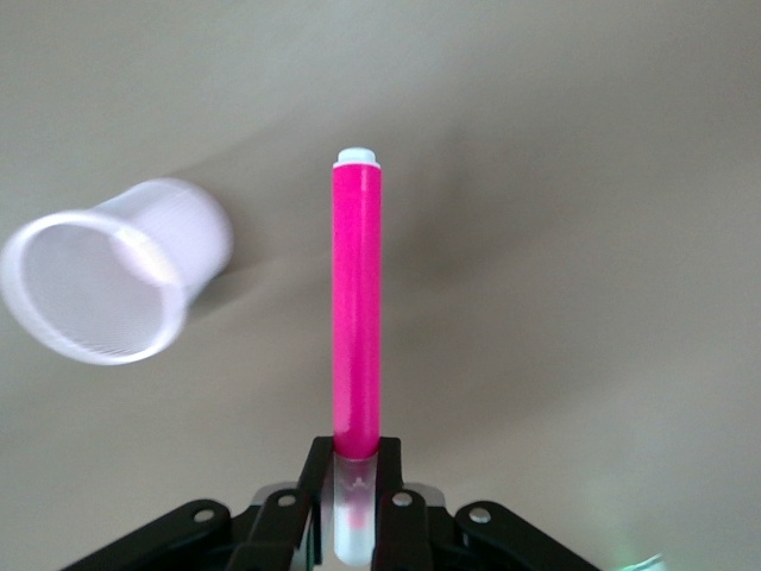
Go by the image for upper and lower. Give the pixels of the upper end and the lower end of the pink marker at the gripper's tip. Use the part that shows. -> (356, 148) and (357, 458)
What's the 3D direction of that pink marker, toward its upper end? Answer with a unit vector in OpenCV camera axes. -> (0.01, -0.99, -0.15)
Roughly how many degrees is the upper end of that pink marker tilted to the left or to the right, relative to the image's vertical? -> 0°
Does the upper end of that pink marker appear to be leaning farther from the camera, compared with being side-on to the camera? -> nope
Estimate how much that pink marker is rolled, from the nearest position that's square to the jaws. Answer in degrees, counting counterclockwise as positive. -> -2
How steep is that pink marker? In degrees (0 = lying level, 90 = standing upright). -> 17°
